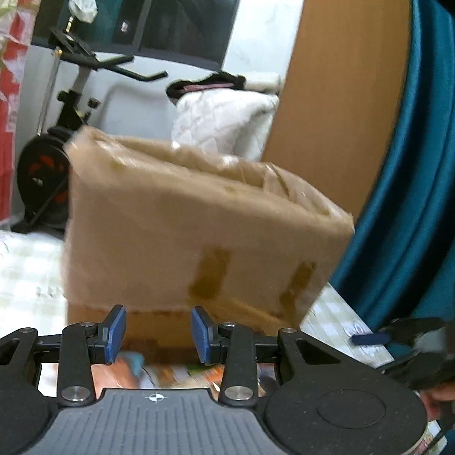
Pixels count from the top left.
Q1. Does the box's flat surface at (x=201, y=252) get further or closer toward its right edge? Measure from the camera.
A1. further

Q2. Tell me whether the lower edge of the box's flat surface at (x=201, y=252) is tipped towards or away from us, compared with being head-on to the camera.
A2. away from us

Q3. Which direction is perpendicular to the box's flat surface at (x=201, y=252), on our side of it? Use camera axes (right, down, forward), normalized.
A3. [0.35, 0.48, -0.81]

